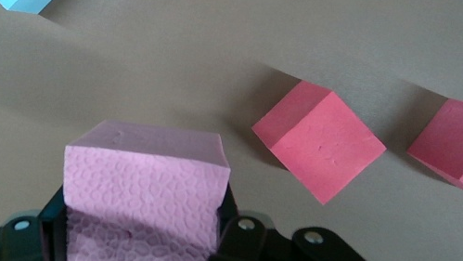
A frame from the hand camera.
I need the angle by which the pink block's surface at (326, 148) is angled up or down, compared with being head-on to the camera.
19 deg down
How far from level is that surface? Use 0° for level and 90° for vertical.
1 deg
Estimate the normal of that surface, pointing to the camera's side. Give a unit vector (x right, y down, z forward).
[0.13, 0.27, -0.95]
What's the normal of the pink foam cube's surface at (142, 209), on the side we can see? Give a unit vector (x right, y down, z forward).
[0.14, 0.08, -0.99]
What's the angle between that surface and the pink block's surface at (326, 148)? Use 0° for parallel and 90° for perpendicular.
11 deg
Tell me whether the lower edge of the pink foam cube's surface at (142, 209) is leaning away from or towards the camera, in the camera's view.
Away from the camera
